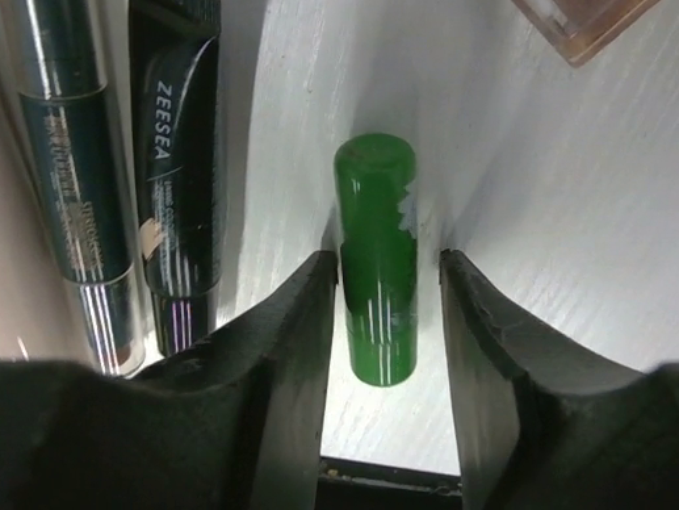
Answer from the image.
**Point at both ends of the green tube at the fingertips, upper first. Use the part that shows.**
(376, 134) and (383, 386)

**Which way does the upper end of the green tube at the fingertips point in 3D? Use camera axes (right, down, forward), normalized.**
[-0.07, -0.80, -0.60]

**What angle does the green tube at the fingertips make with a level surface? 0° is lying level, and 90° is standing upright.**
2°

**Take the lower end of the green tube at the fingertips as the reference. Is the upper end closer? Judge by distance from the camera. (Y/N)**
Y

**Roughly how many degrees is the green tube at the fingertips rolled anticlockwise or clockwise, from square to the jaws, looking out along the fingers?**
1° anticlockwise

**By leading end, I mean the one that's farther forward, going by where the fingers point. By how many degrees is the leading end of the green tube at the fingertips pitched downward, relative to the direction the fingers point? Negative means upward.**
-71

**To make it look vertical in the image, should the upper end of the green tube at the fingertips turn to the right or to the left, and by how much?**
turn it 2° right

